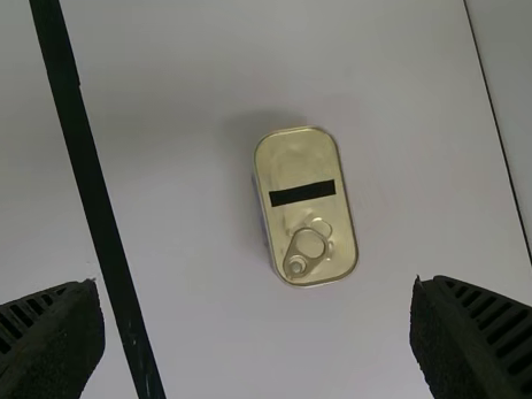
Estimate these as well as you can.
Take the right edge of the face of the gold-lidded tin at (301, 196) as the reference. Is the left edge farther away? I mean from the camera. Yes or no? no
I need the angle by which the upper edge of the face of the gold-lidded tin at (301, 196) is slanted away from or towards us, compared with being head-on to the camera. 8 deg away
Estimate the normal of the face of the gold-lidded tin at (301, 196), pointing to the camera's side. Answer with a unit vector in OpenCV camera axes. (0.08, -0.13, -0.99)
